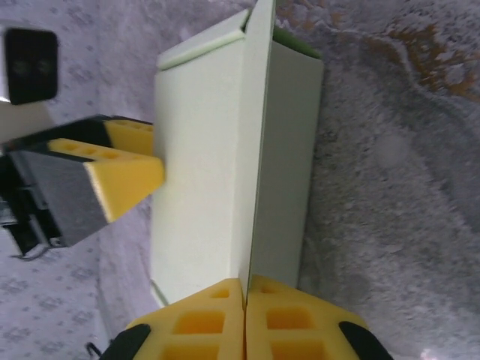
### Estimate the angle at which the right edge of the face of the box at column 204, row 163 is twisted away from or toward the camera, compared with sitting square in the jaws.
55 degrees toward

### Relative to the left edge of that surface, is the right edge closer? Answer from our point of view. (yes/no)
Yes

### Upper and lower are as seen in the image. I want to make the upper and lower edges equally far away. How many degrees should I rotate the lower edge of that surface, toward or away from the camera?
0 degrees

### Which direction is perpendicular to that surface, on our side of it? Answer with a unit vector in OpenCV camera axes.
(-0.82, 0.03, -0.57)

